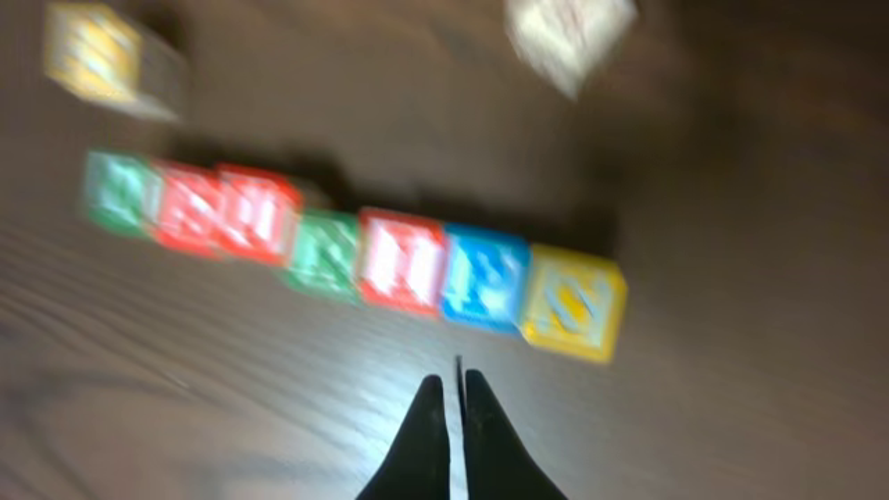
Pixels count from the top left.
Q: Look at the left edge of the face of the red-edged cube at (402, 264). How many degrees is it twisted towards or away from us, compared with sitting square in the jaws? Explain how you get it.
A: Normal (right, down, forward): (-0.17, 0.02, -0.99)
Line between the fingertips: (1.00, 0.01, 0.00)
Result: 10° away from us.
